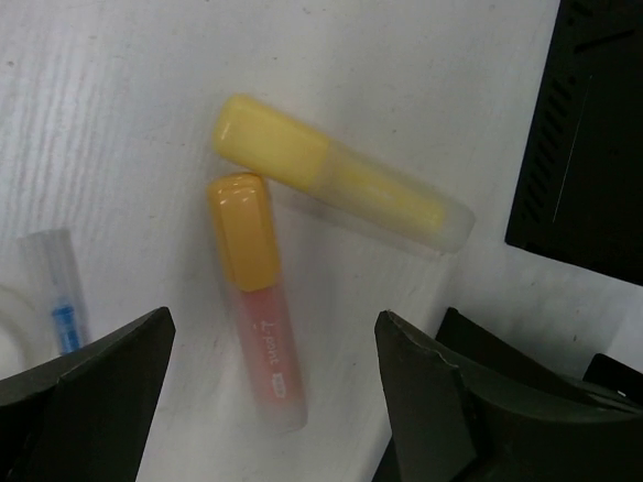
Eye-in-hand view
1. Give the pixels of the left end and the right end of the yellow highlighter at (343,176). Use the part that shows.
(219,117) and (467,236)
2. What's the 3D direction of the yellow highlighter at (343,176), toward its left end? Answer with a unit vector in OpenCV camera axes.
[-0.86, -0.36, -0.36]
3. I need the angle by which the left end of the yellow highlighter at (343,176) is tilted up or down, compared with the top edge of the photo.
26° up.
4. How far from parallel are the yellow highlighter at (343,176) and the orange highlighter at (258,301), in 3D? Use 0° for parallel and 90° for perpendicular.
55°.
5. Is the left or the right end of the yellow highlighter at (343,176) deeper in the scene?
The right end.
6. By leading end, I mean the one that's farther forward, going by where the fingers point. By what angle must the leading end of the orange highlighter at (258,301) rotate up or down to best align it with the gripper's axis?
Turn it 61° down.
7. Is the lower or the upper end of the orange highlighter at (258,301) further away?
The lower end.
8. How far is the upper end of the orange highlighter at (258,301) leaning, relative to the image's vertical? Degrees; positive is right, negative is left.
-13
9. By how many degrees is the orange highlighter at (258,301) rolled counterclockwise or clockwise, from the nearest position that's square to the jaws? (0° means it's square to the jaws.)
12° counterclockwise.
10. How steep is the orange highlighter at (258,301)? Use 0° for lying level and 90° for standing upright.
4°.
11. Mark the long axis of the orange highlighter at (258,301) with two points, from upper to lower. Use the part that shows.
(230,175) and (288,431)
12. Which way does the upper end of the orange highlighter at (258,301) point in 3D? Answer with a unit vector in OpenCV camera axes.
[-0.15, -0.94, -0.31]
